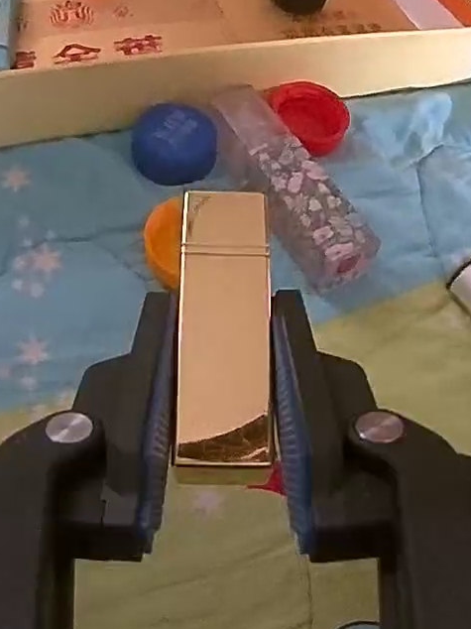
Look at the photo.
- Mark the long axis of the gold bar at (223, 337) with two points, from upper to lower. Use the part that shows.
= (222, 190) and (224, 482)
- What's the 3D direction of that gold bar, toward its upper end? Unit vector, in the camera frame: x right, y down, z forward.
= x=-0.02, y=-0.92, z=0.39
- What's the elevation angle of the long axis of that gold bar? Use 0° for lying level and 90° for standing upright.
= 7°
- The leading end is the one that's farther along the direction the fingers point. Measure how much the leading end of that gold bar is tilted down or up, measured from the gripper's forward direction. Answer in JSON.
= {"direction": "up", "degrees": 37}
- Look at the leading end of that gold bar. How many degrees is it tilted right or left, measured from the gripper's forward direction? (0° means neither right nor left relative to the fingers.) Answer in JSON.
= {"direction": "left", "degrees": 1}
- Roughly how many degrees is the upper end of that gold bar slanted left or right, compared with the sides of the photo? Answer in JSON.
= {"direction": "none", "degrees": 0}
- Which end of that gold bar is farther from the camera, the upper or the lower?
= the upper end
